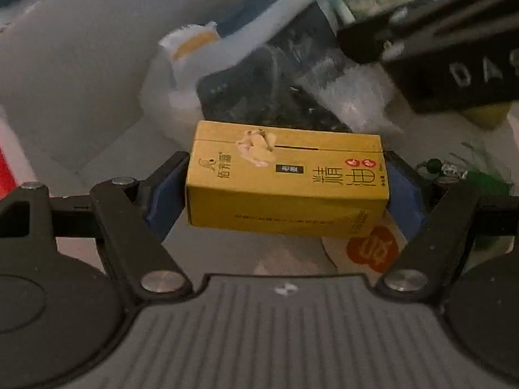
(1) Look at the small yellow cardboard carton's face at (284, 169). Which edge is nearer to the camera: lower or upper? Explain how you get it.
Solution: Normal (right, down, forward): (0.04, -0.50, -0.87)
Result: Lower.
